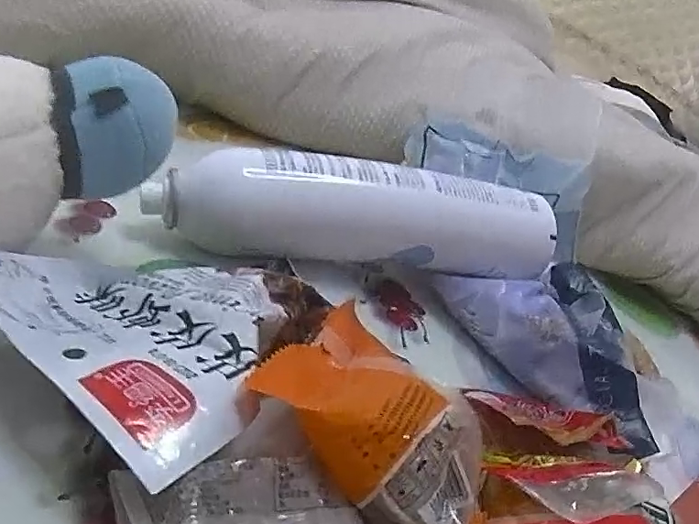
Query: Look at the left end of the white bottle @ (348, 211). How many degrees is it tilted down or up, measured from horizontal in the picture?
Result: 7° up
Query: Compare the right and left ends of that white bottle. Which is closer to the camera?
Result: left
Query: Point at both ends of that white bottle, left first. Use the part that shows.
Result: (139, 198) and (554, 247)
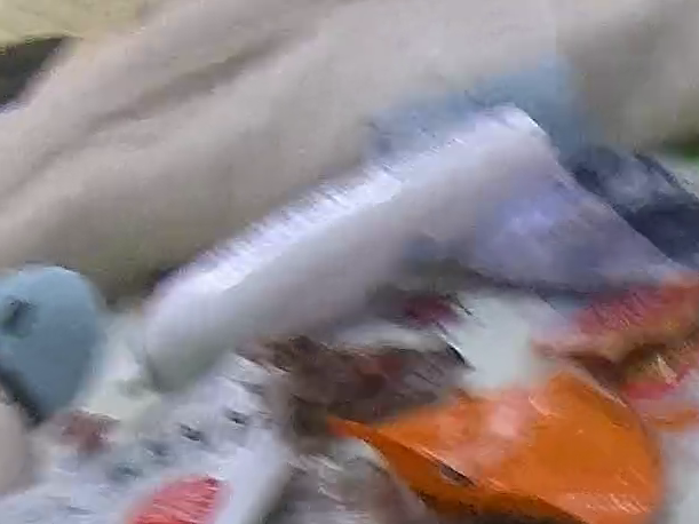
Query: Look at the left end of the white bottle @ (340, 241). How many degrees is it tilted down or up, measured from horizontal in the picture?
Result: 28° down
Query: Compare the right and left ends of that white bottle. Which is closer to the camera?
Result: left
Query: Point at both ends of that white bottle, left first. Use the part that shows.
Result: (142, 361) and (552, 146)
